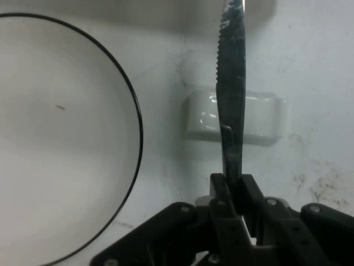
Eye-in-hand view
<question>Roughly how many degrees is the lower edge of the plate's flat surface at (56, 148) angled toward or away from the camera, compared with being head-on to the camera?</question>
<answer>Toward by 3 degrees.</answer>
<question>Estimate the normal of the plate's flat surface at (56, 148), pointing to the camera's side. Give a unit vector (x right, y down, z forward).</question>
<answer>(0.01, -0.09, -1.00)</answer>
